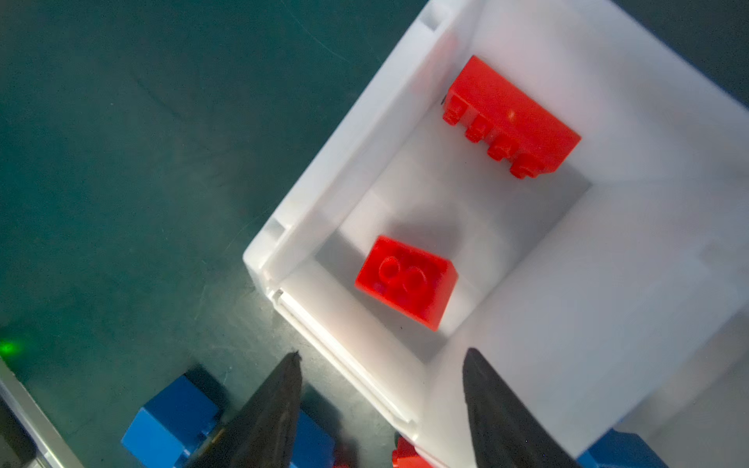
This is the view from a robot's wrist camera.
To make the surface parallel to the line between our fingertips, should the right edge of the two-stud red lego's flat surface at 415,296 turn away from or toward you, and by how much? Turn it away from me by 17 deg.
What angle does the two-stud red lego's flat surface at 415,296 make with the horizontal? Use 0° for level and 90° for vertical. 23 deg.
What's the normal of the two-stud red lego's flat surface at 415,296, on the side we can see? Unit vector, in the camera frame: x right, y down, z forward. x=-0.28, y=-0.24, z=-0.93
